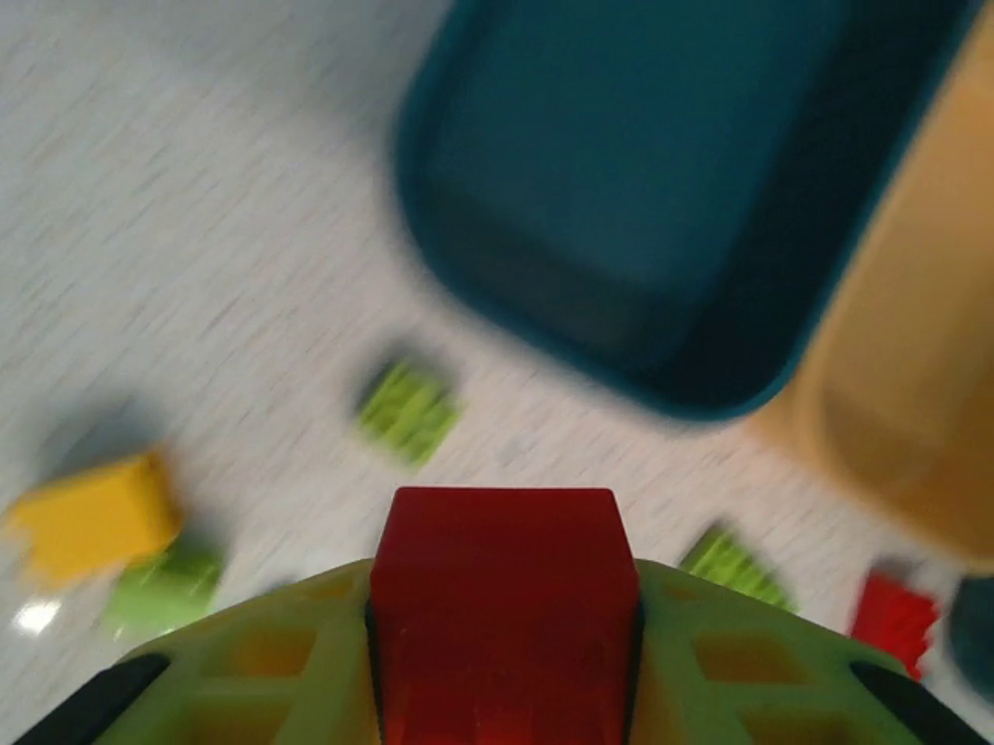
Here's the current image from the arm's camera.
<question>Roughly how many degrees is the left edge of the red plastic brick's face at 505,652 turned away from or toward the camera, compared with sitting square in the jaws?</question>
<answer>1° toward</answer>
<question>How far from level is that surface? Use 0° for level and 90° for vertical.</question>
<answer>15°</answer>
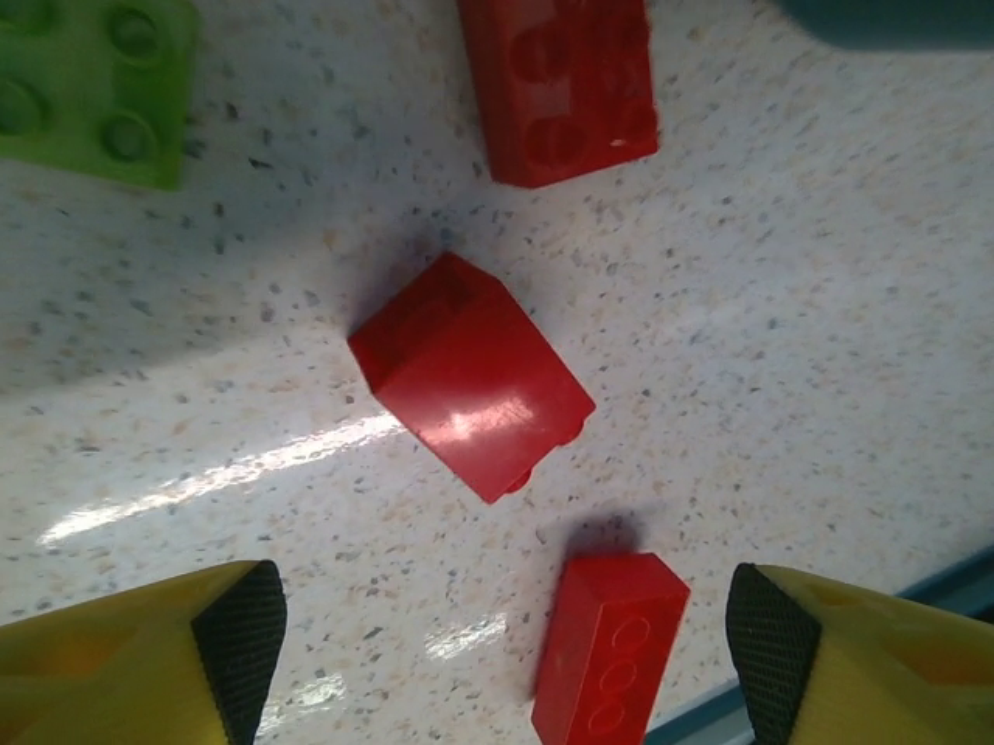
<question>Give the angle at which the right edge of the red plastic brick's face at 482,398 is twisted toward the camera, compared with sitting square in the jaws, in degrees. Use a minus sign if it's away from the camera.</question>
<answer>-22</answer>
